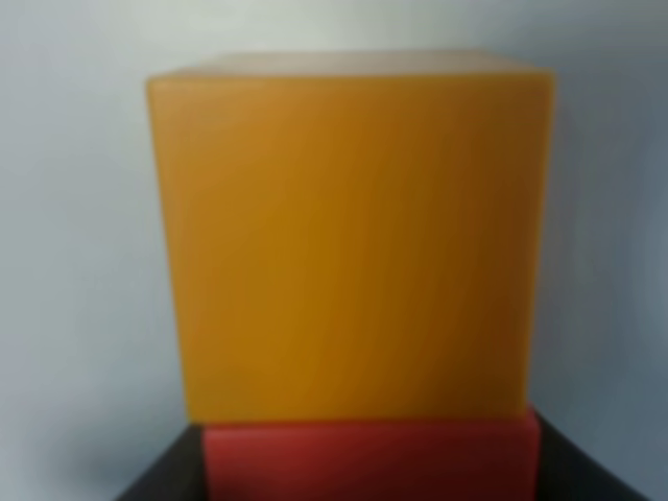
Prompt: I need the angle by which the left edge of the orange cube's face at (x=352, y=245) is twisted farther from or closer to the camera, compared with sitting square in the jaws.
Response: 1 deg farther from the camera.

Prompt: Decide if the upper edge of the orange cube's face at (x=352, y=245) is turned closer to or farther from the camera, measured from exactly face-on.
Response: Closer to the camera.

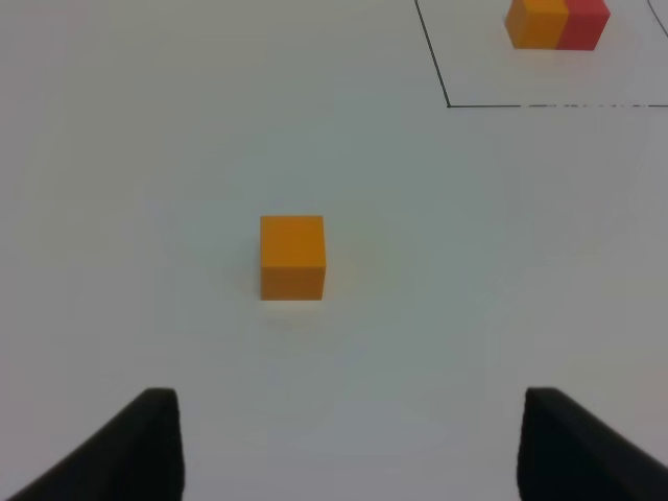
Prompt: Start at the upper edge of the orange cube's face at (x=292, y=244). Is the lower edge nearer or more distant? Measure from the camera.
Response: Nearer.

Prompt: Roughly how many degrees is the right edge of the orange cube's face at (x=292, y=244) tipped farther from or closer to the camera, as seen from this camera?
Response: 3 deg farther from the camera.

